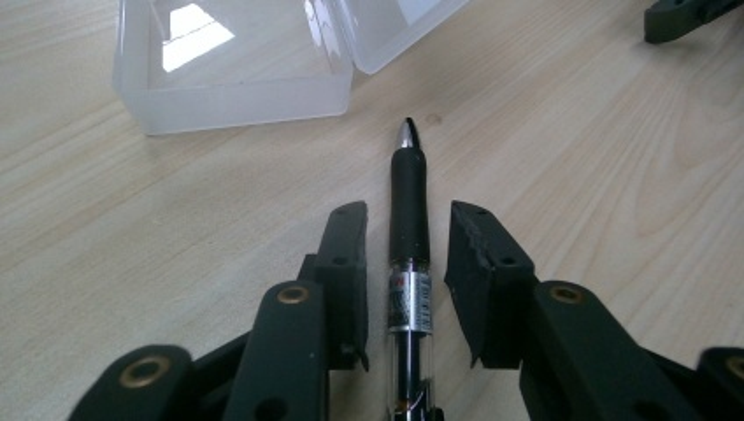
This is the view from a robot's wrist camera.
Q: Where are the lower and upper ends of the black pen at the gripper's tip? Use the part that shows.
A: x=410, y=420 and x=407, y=118
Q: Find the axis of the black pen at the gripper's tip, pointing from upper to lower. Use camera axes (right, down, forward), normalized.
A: x=-0.04, y=0.87, z=-0.49
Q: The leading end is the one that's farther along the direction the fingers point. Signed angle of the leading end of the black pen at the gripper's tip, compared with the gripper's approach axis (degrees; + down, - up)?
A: -43
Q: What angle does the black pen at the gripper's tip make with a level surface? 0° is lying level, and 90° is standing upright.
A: 0 degrees
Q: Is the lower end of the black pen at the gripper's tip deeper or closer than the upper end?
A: closer
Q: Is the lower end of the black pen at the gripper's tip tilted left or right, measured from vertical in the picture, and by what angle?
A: 1 degree right
